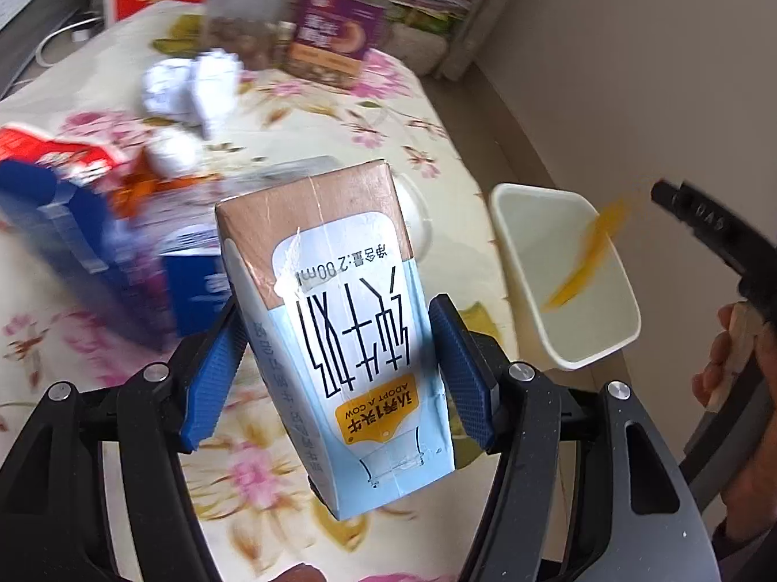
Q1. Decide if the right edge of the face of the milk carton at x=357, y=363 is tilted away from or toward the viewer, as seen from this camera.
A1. away

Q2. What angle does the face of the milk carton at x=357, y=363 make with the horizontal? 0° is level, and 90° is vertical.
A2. 34°

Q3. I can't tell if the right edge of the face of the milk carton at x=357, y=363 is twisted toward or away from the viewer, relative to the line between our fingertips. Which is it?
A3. away

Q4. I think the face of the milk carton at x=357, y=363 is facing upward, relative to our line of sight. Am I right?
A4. no

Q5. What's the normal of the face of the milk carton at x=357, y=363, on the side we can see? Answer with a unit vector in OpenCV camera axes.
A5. x=0.46, y=0.20, z=-0.86

